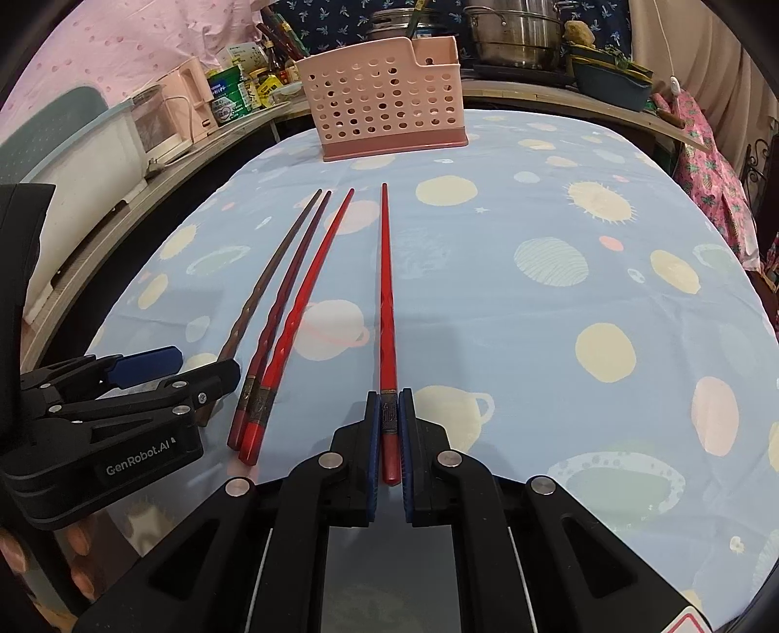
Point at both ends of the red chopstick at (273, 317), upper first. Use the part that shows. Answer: (330, 191) and (232, 449)
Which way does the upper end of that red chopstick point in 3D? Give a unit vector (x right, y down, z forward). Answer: [0.07, -0.76, 0.64]
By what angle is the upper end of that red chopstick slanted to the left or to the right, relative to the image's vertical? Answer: 21° right
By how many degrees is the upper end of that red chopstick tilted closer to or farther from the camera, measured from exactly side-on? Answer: 44° farther
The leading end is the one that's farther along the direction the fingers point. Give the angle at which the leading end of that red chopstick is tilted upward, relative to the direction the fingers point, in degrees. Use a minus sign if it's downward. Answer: 37
